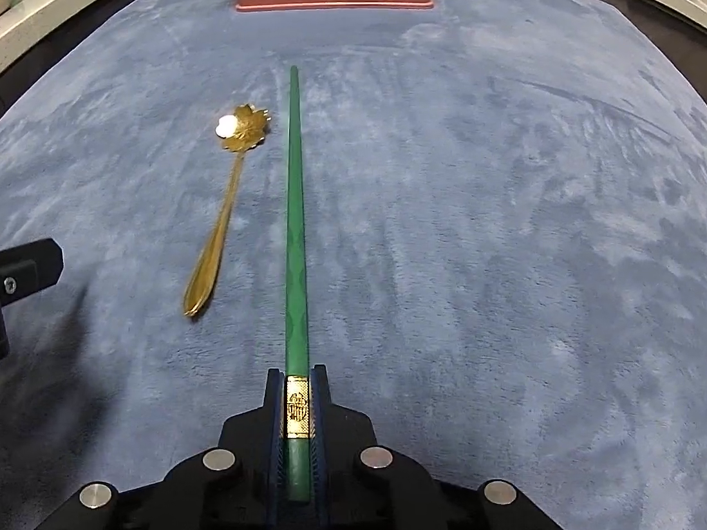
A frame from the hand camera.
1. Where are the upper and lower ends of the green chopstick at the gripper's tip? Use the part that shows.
(294,66) and (298,502)
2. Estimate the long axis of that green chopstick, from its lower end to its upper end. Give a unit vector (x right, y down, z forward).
x=-0.09, y=-0.80, z=0.59
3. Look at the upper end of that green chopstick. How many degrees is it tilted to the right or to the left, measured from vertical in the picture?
left by 1 deg
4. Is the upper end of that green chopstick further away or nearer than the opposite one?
further away
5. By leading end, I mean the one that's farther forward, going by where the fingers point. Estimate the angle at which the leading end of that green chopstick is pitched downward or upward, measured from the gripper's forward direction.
up by 41 deg
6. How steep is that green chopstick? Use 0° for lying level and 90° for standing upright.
2 deg
